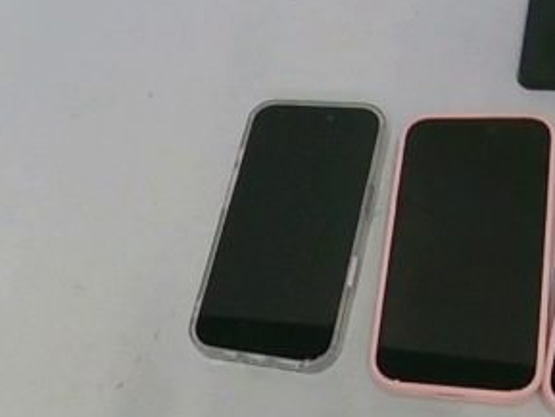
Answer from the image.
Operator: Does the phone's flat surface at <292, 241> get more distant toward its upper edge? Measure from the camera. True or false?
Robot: true
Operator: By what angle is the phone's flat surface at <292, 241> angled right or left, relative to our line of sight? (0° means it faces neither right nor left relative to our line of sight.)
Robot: left by 11 deg
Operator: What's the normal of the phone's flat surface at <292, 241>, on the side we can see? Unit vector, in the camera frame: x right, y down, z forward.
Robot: (-0.18, -0.54, -0.82)
